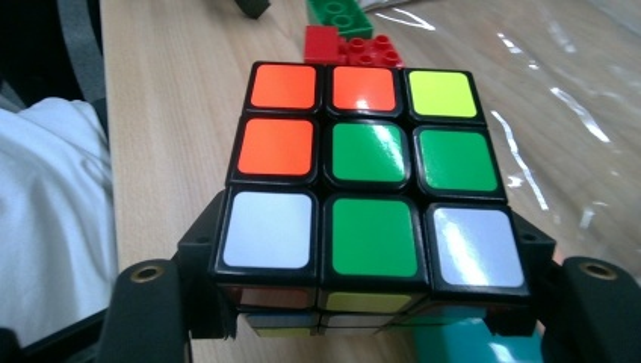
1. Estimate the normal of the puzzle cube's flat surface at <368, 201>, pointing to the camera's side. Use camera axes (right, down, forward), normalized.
[0.01, -0.50, -0.87]
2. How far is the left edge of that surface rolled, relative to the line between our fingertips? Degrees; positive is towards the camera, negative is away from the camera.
0
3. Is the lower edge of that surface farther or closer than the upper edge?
Closer
